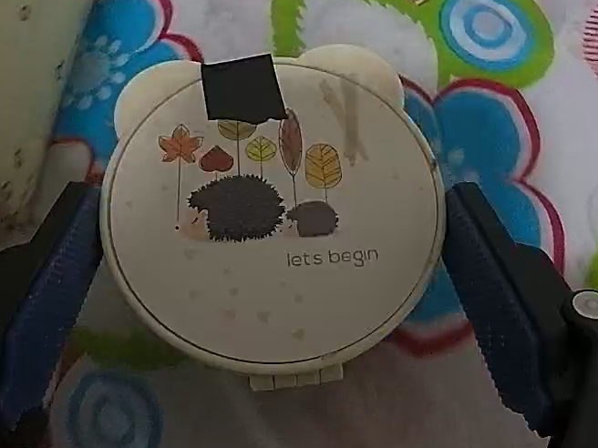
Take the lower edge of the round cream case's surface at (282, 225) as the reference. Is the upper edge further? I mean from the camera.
yes
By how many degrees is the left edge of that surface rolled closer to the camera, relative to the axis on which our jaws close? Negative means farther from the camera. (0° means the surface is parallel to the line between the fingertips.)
-2
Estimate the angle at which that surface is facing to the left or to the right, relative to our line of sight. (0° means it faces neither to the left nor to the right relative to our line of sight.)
0°
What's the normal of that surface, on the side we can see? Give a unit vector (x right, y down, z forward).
(0.02, -0.35, -0.94)
